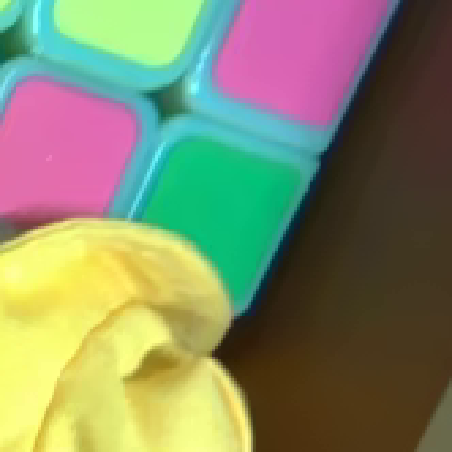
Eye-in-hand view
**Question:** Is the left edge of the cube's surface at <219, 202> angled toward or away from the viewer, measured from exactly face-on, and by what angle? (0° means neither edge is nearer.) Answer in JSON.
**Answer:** {"direction": "toward", "degrees": 40}

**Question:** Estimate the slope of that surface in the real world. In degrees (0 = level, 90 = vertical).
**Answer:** 2°

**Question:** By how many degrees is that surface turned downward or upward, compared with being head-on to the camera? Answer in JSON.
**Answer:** {"direction": "down", "degrees": 9}

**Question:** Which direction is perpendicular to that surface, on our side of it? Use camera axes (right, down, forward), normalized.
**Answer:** (0.64, 0.14, -0.75)

